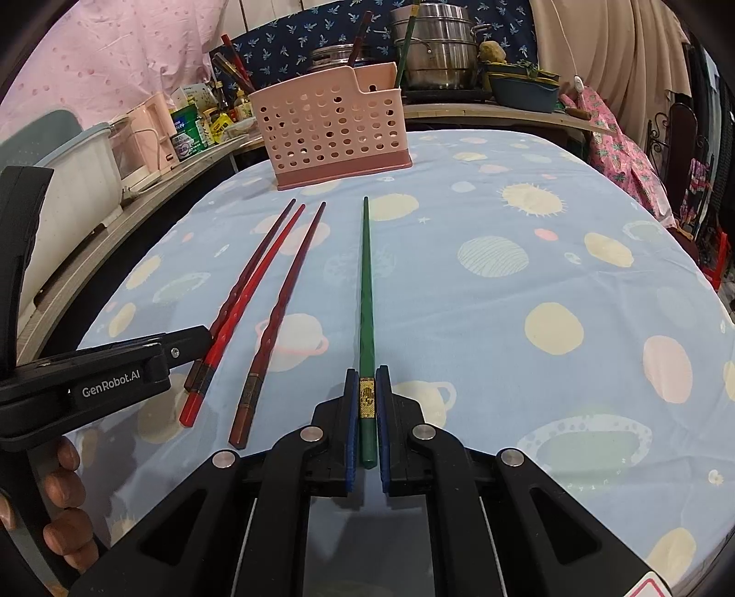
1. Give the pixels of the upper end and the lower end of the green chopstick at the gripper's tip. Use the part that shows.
(366, 196) and (367, 468)
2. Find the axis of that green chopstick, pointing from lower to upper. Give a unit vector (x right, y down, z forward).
(-0.01, -0.64, 0.77)
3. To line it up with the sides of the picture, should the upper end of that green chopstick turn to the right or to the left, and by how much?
0 deg
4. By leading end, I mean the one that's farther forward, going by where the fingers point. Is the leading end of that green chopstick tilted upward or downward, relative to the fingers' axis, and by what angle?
up by 27 deg
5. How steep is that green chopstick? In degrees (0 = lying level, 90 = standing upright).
3 deg
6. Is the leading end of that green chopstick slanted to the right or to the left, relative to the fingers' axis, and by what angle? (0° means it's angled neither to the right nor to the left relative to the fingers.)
left by 1 deg
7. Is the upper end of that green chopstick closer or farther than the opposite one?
farther
